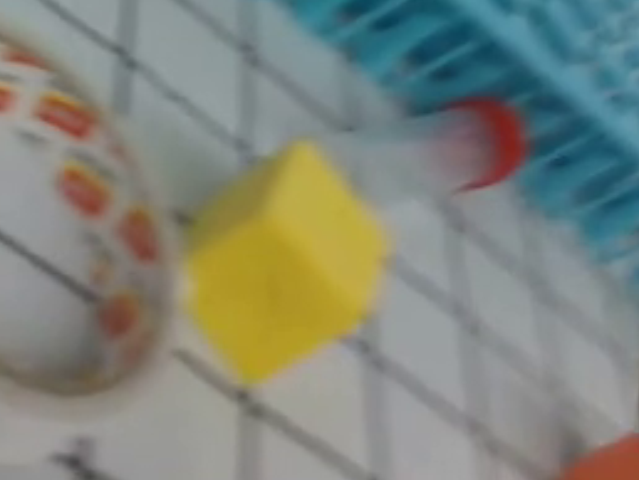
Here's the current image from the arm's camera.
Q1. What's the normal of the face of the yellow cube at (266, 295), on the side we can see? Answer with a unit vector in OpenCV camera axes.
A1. [-0.22, 0.47, -0.85]

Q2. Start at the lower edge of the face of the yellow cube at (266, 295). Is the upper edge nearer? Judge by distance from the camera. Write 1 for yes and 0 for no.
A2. 1

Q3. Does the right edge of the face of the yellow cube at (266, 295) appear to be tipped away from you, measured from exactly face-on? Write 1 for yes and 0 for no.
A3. 0

